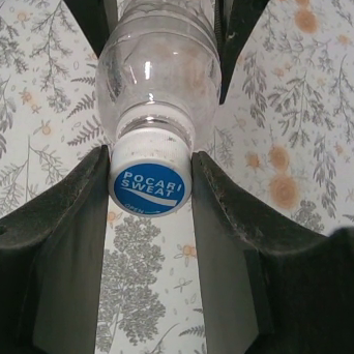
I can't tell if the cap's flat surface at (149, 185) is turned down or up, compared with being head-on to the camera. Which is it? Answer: Down.
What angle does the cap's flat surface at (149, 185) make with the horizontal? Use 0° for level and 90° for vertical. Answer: 52 deg.
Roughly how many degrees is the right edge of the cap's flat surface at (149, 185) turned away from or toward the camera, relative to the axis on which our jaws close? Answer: Toward by 2 deg.
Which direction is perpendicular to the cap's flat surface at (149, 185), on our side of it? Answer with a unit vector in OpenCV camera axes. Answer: [0.00, 0.62, -0.79]
